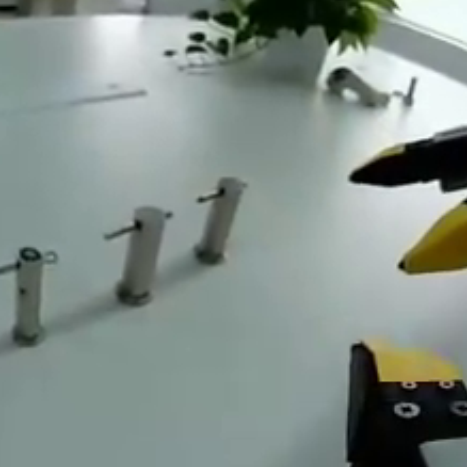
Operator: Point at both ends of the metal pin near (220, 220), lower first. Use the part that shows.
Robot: (207, 263) and (231, 176)
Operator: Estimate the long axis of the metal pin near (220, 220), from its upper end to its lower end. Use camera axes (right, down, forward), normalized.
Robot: (-0.26, 0.87, 0.42)
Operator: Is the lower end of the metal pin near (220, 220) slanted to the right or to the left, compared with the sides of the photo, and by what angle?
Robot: to the left by 16 degrees
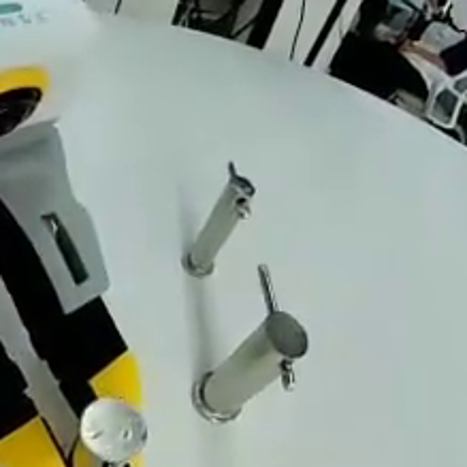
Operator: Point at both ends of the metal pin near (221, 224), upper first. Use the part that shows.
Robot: (249, 175) and (191, 273)
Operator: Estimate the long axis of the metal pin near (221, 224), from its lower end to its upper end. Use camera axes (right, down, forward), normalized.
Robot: (0.42, -0.64, -0.64)
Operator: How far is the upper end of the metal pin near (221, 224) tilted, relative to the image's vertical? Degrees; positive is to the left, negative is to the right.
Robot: -31
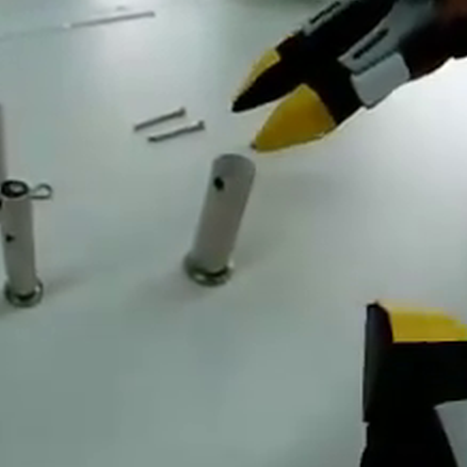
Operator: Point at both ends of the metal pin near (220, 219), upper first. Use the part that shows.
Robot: (237, 154) and (201, 283)
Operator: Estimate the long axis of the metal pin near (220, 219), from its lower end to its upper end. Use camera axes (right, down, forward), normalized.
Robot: (0.22, -0.73, -0.64)
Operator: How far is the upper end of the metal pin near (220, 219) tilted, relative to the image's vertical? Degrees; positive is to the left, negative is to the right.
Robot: -16
